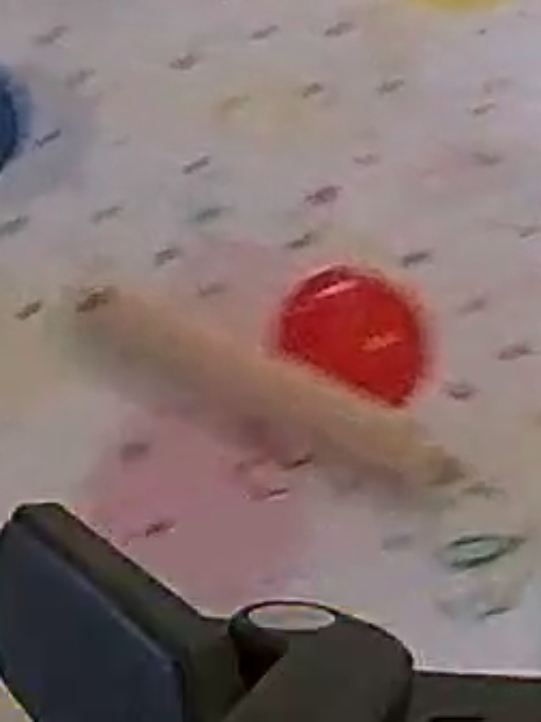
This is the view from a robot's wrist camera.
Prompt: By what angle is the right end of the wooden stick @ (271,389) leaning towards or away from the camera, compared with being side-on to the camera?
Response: 4° towards

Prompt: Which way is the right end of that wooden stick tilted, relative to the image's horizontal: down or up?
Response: down

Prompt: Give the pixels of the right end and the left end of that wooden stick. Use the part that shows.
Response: (464,481) and (75,297)

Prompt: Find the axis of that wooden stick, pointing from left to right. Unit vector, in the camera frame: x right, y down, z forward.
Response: [0.91, 0.42, -0.07]

